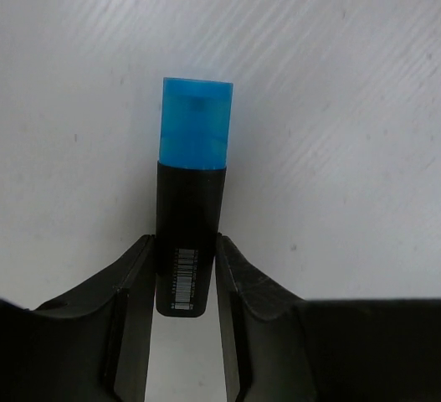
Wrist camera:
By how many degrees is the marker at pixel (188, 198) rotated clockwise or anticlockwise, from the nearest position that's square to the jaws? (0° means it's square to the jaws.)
7° clockwise
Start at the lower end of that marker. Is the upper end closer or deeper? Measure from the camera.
closer
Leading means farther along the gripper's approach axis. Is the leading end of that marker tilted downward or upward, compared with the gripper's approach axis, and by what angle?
61° up
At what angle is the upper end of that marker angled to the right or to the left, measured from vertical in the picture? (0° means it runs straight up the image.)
5° right
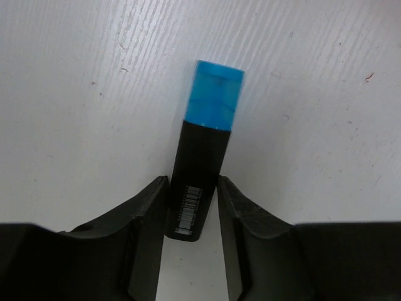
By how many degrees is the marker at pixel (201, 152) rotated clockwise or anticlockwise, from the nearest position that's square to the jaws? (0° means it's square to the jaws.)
16° clockwise
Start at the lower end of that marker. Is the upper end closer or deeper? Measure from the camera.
closer
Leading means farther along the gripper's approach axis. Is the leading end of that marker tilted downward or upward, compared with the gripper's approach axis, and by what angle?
55° up
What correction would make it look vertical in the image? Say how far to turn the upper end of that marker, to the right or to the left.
turn it 13° left
